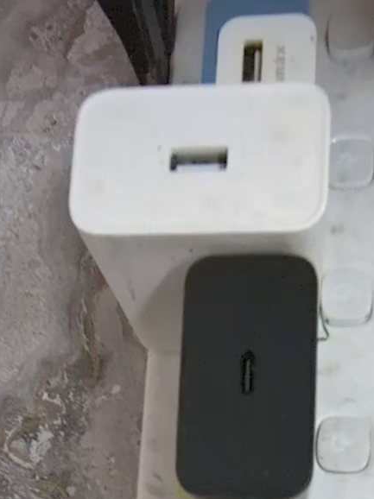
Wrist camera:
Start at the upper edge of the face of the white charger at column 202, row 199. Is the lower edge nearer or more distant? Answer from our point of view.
Nearer
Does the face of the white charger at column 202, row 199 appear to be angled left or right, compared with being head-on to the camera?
Left
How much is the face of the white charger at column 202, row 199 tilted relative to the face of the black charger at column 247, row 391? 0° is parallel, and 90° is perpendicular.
1°
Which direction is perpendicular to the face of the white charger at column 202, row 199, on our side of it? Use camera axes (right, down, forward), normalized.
[-0.17, -0.51, -0.84]
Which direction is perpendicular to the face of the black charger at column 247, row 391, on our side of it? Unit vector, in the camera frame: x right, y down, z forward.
[-0.17, -0.53, -0.83]
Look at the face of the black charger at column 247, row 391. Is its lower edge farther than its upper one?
No
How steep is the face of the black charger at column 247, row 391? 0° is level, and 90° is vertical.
1°
